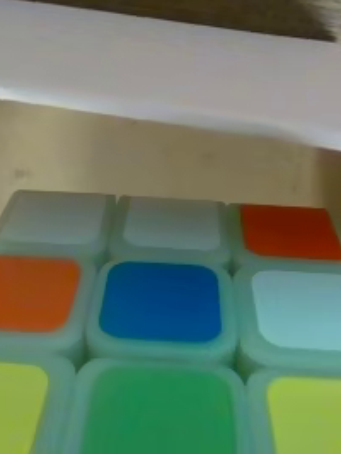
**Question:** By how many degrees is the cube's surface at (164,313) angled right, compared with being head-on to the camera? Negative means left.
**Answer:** 3

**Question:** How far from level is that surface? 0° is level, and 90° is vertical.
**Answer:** 79 deg.

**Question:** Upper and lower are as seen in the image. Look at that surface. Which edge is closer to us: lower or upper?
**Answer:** Lower.

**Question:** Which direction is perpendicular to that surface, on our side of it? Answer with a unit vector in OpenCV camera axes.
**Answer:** (0.04, -0.78, -0.62)

